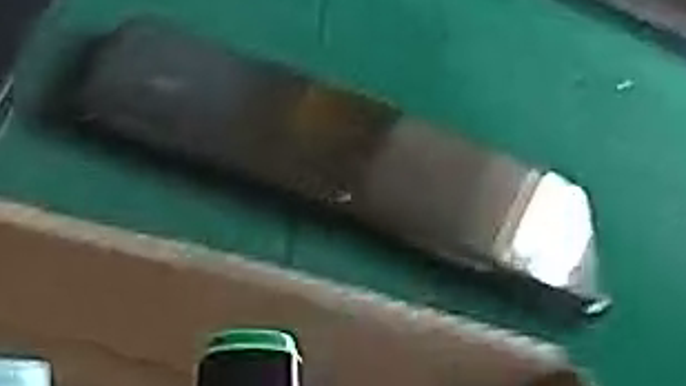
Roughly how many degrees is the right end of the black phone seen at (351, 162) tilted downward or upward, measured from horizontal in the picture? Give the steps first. Ends: right (616, 276); left (82, 59)
Result: 22° downward
